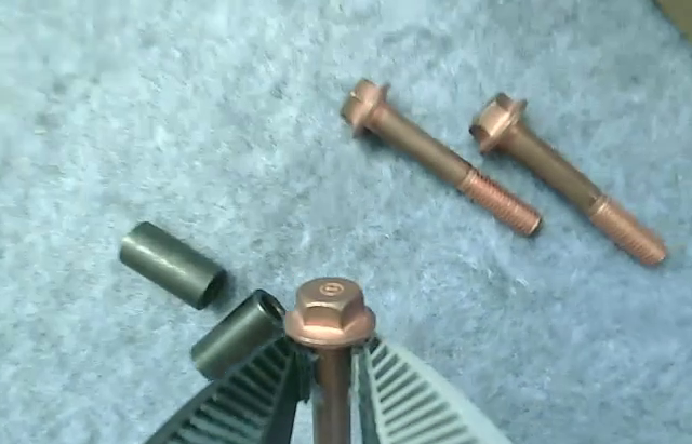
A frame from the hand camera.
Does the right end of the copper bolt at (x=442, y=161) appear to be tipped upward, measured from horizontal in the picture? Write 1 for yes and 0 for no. 0
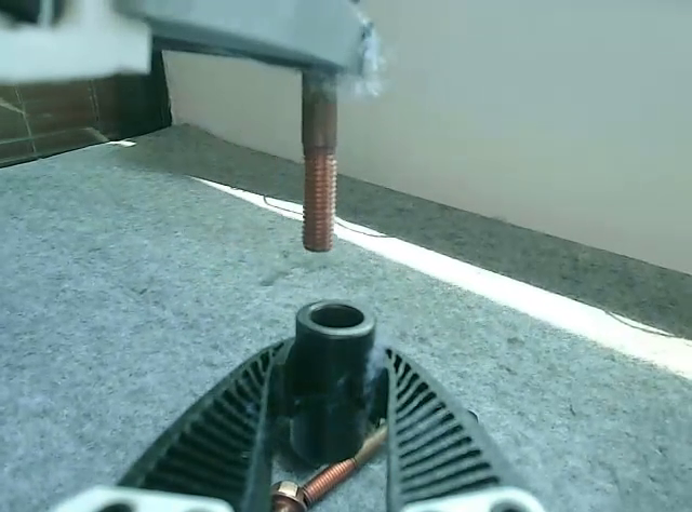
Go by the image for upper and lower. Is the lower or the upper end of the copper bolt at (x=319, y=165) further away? Lower.
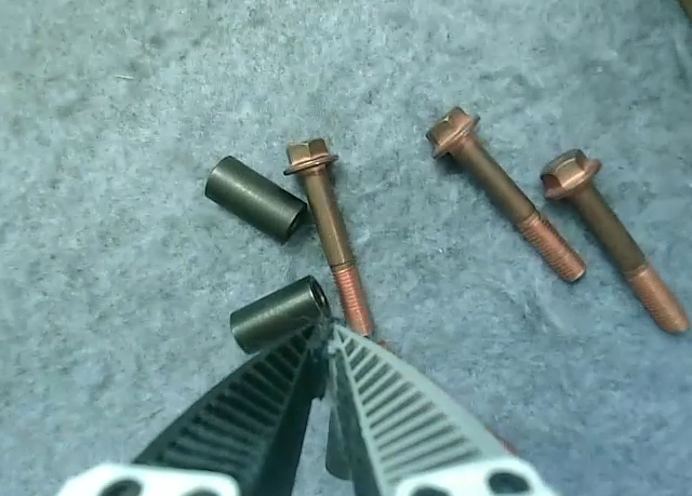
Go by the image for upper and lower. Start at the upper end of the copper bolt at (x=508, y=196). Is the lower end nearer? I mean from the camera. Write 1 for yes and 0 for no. 0
